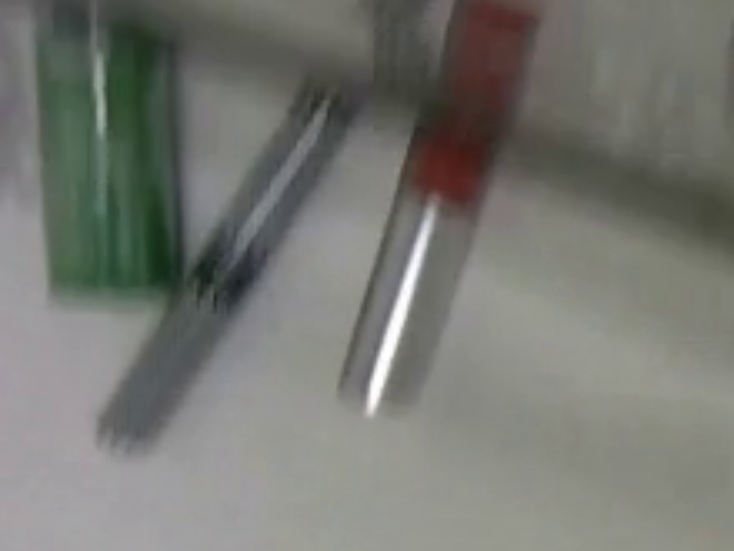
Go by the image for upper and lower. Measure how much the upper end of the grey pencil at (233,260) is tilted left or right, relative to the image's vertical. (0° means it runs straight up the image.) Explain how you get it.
Ends: upper (342,83); lower (117,447)
Result: 32 degrees right
